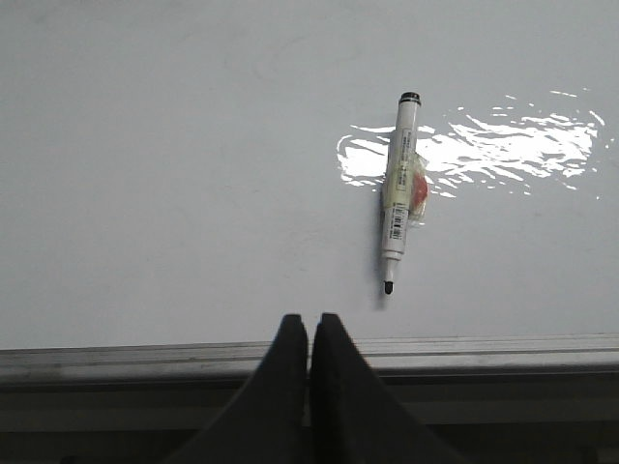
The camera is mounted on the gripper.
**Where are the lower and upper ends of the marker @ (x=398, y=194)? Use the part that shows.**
(x=389, y=293) and (x=408, y=92)

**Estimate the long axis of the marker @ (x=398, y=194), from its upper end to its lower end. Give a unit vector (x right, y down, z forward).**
x=-0.14, y=0.95, z=-0.27

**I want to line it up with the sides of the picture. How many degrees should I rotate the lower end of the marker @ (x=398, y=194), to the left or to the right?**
Turn it 5° to the right.

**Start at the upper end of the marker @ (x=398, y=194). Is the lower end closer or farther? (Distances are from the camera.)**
Closer.

